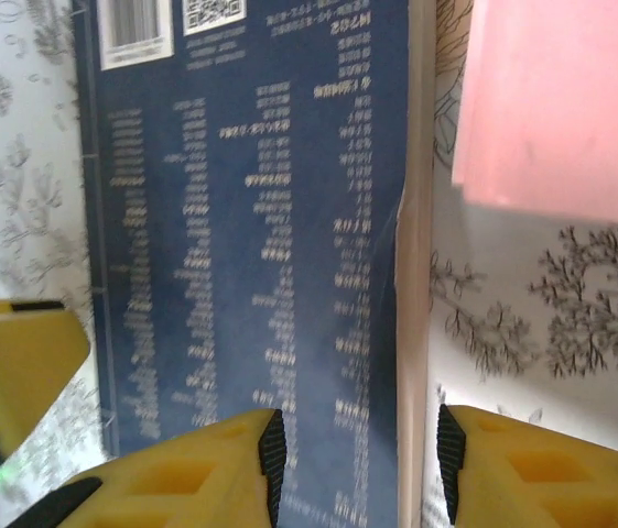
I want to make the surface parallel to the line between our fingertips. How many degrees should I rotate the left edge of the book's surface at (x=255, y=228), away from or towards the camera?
Turn it towards the camera by 27°.
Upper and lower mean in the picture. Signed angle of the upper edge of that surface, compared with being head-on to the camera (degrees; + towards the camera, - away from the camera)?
3
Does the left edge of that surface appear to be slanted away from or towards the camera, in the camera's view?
Away.
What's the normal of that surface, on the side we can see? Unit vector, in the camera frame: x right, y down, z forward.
[-0.55, 0.11, -0.83]
